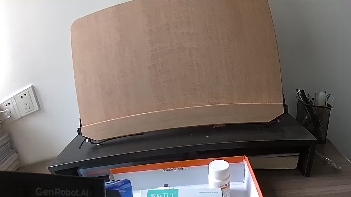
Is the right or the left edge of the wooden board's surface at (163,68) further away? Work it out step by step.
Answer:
Normal (right, down, forward): x=-0.11, y=-0.02, z=-0.99
Result: The left edge
